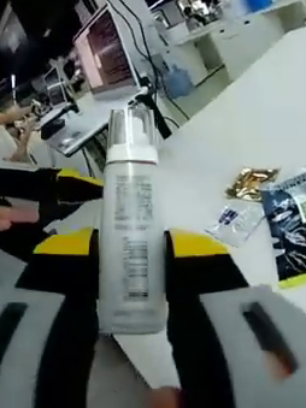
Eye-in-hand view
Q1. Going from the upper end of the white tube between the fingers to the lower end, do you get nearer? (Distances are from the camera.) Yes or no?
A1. yes

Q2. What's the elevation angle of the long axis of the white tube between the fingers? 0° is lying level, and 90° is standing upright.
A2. 31°

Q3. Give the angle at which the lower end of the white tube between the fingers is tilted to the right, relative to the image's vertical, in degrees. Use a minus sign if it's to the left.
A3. 0

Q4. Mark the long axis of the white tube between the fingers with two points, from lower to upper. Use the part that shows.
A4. <130, 333> and <131, 109>

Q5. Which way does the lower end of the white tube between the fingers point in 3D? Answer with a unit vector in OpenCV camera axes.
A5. x=0.04, y=0.94, z=-0.34

